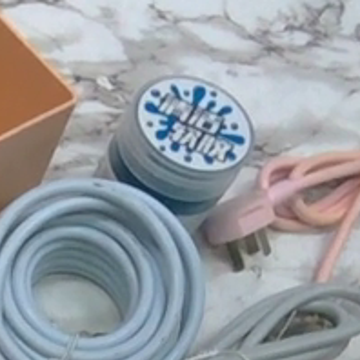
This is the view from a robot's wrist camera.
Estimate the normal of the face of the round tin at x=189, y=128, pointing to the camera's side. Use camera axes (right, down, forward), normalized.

[0.39, -0.61, -0.69]

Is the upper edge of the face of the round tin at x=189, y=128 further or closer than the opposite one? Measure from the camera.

Further.

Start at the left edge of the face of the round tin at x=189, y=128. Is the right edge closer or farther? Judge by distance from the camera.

Farther.

